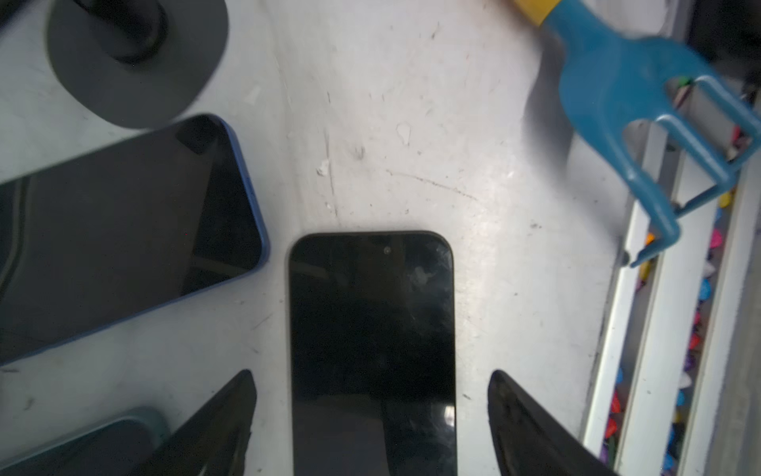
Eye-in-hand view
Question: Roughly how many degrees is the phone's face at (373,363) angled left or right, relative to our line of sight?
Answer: 2 degrees left

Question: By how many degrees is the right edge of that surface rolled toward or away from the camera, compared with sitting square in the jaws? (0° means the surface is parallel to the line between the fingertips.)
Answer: 2 degrees toward

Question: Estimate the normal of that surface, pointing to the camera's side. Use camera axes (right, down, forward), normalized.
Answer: (0.00, 0.03, -1.00)

